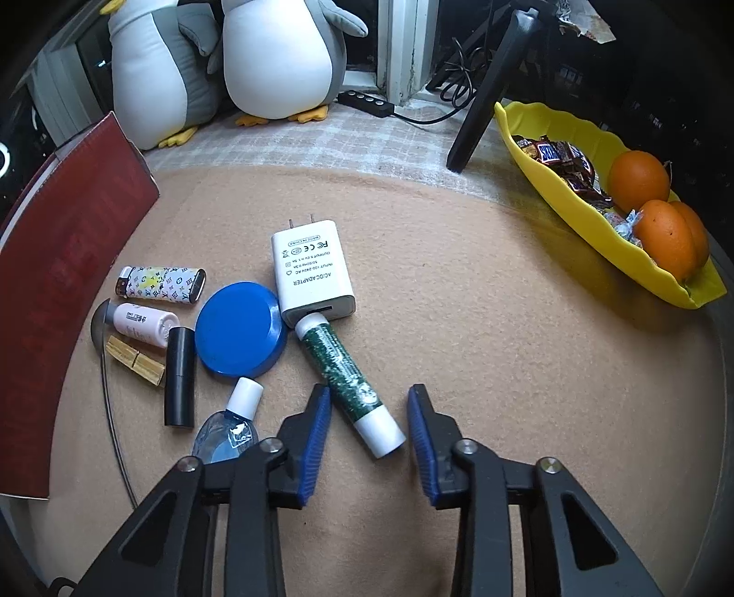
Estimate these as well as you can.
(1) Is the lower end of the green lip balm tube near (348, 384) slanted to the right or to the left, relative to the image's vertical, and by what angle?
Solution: Right by 34 degrees.
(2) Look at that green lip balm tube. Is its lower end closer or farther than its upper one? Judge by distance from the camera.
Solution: Closer.
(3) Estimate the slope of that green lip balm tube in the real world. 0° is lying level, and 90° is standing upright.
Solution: 1 degree.
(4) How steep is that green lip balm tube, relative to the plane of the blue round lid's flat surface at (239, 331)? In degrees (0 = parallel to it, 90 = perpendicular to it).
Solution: 2 degrees.
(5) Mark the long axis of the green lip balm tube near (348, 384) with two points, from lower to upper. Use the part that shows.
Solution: (394, 449) and (304, 316)
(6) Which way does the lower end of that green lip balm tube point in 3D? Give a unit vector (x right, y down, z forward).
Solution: x=0.56, y=0.74, z=-0.38
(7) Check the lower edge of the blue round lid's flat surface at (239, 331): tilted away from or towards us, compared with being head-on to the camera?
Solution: Towards.
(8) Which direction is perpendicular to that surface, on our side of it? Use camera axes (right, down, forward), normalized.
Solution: x=0.00, y=-0.42, z=-0.91
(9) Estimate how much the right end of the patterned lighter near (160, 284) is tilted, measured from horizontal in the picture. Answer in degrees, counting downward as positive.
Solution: 4
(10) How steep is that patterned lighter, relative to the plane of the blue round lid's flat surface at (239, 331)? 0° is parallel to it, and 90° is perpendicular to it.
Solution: 0 degrees.
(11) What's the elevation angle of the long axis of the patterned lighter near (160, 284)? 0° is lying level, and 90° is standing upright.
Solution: 0 degrees.
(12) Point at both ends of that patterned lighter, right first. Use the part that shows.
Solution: (204, 287) and (116, 280)
